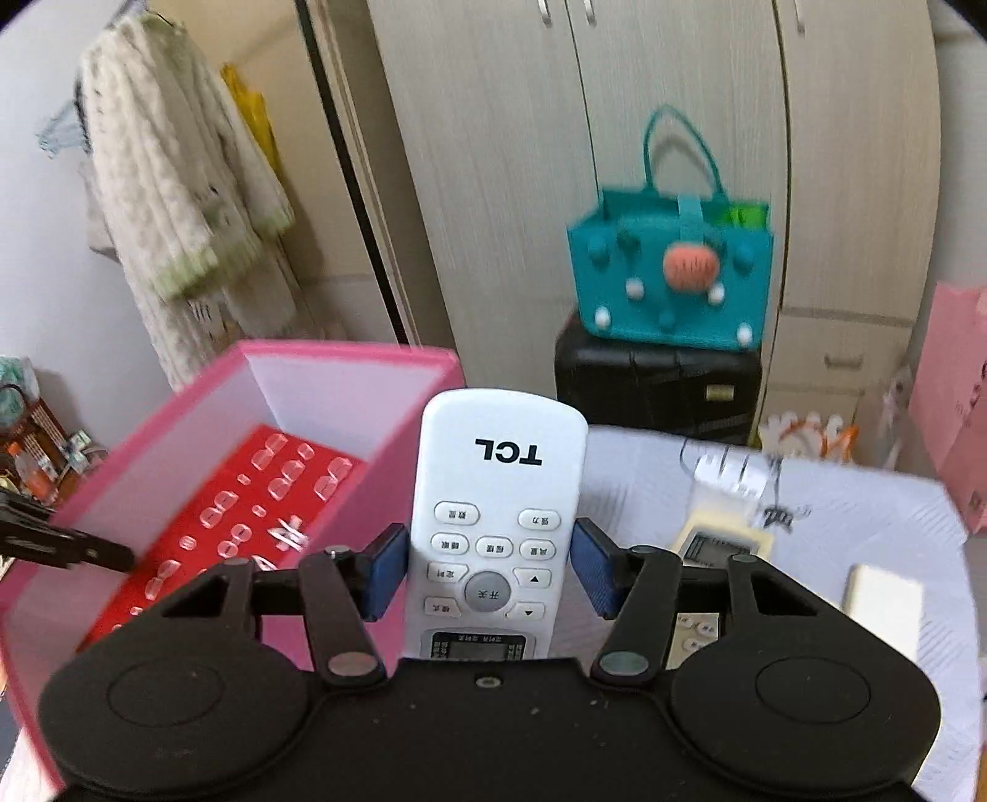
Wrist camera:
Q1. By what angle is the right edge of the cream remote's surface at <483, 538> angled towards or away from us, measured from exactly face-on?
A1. Away by 3°.

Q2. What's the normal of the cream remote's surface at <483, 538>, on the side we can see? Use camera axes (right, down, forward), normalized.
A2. [0.07, -0.03, -1.00]

